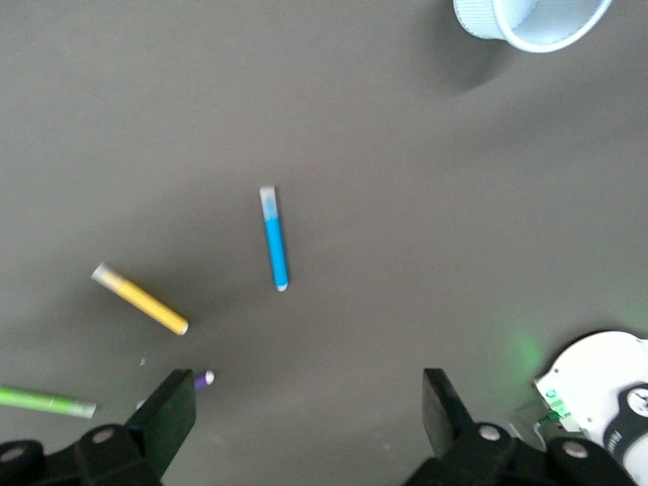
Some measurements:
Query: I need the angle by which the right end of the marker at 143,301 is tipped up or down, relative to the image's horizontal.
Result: 34° down
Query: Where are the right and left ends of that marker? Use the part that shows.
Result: 187,330 and 96,270
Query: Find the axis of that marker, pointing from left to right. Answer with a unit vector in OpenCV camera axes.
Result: [0.70, 0.62, 0.35]
